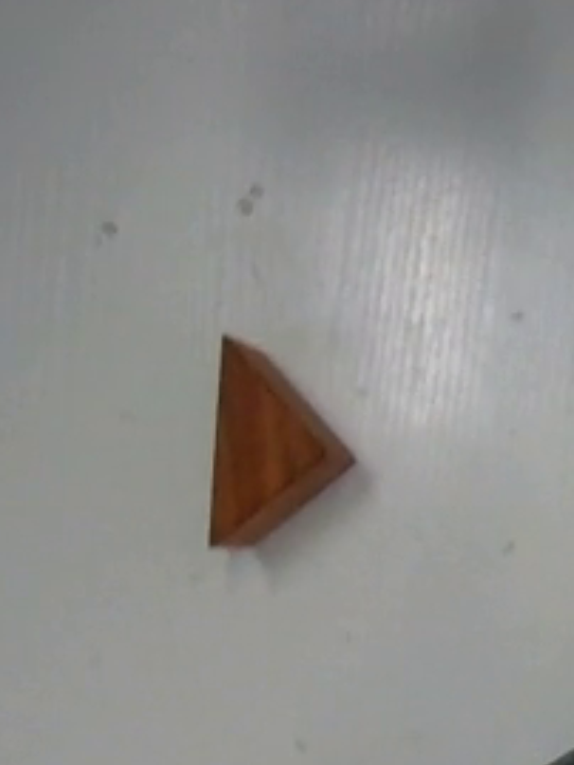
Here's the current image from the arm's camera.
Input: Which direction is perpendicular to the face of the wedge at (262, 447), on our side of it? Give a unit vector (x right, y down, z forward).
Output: x=-0.32, y=-0.14, z=-0.94
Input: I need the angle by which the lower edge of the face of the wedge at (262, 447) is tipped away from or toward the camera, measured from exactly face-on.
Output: Toward by 5 degrees.
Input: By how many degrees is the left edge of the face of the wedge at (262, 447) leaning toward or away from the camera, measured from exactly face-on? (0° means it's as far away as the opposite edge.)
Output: Away by 20 degrees.
